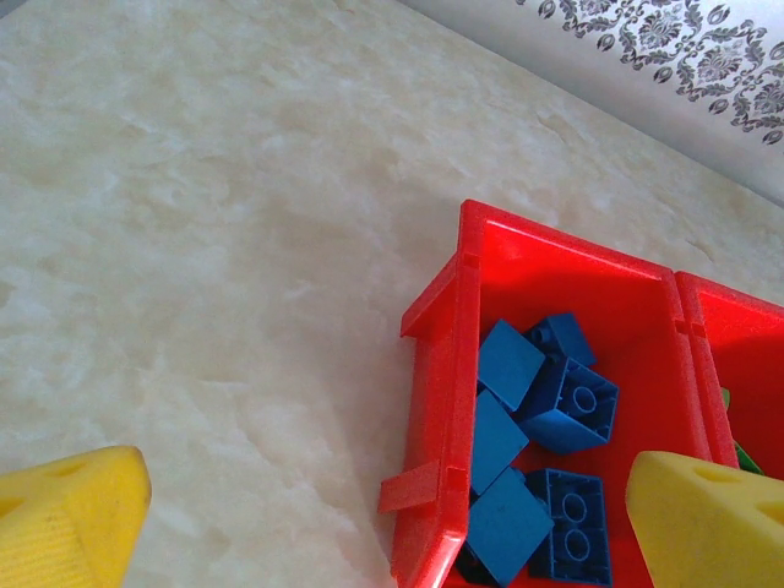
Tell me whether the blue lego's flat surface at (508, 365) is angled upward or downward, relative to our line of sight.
Up.
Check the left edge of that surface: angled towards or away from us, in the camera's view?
Towards.
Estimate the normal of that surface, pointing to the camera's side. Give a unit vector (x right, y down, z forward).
x=0.32, y=-0.46, z=-0.83
